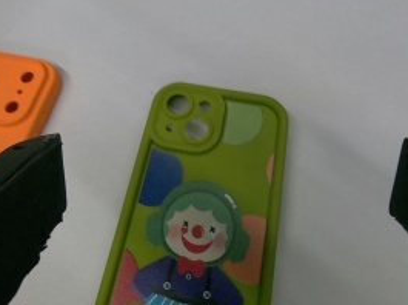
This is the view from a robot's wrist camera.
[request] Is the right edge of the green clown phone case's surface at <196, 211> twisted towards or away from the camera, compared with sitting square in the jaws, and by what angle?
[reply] 3 degrees towards
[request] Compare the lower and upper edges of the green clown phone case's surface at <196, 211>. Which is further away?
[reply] upper
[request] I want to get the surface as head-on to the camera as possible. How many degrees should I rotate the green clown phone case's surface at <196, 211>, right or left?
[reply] turn it 2 degrees right
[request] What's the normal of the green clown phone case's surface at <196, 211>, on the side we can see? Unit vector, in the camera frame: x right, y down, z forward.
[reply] [-0.02, -0.32, -0.95]
